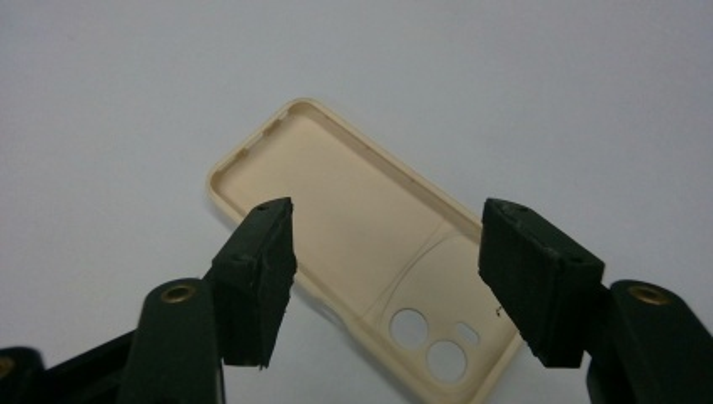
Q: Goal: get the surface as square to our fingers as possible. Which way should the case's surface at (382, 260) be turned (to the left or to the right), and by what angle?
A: Turn it 3° to the right
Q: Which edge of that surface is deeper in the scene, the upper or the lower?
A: The upper edge
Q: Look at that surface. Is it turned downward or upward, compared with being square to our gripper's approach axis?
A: Upward
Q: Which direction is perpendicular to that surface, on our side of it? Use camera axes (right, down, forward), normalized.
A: (-0.02, -0.41, -0.91)
